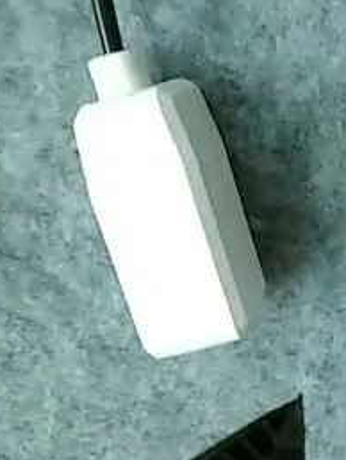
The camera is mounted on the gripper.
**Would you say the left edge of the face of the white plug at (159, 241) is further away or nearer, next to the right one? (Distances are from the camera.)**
Further away

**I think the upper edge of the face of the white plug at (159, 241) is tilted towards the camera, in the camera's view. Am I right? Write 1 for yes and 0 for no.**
1

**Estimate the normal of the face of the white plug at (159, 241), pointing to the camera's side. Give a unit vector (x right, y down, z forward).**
(-0.26, 0.28, -0.92)

